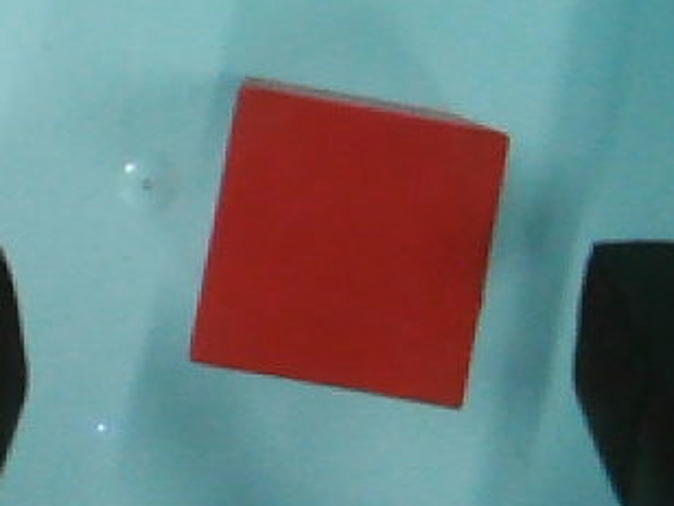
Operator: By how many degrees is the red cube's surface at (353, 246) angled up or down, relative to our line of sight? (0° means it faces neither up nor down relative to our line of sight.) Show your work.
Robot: Normal (right, down, forward): (0.08, 0.13, -0.99)
Result: 7° down
